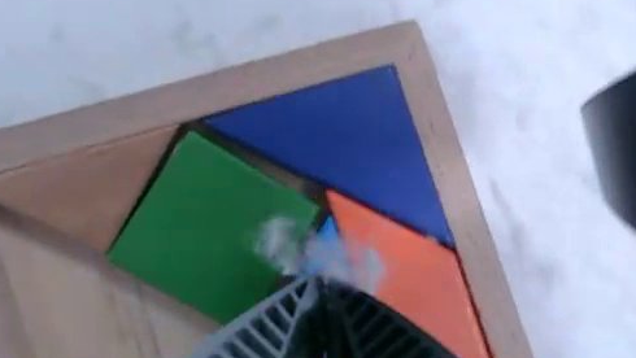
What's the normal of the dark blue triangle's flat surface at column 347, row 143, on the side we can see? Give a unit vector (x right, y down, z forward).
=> x=0.06, y=-0.02, z=-1.00
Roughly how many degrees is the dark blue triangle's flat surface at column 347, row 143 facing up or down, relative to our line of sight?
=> Up by 4°
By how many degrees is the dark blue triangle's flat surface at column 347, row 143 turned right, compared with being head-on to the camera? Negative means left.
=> 6
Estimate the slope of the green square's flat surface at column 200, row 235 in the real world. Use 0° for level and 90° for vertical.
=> 1°
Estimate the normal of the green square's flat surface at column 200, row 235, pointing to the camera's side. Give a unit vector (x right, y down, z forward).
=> x=0.02, y=0.02, z=-1.00
